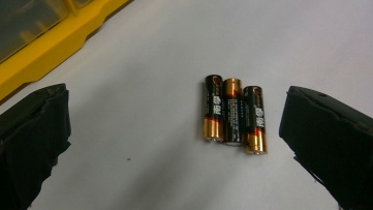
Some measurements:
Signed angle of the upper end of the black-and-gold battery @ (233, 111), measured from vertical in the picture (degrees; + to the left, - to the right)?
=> 3
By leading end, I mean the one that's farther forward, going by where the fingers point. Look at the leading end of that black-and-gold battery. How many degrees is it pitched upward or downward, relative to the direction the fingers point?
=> Upward by 51 degrees.
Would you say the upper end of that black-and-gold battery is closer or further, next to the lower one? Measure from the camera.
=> Further.
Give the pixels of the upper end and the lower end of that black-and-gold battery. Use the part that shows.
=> (231, 78) and (235, 145)
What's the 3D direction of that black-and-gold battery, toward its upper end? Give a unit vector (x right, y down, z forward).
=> x=0.03, y=-0.96, z=0.29
